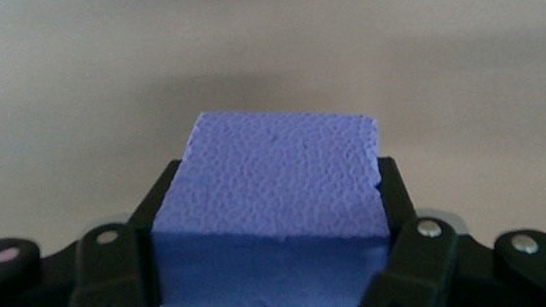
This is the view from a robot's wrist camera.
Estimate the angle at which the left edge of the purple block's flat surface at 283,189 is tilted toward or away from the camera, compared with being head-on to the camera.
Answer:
5 degrees away
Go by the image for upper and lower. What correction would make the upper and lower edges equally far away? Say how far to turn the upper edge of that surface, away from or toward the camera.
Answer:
turn it 53 degrees toward the camera
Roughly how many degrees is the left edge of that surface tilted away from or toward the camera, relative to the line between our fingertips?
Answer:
1 degree away
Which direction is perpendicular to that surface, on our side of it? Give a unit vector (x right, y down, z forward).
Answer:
(-0.06, -0.84, -0.54)
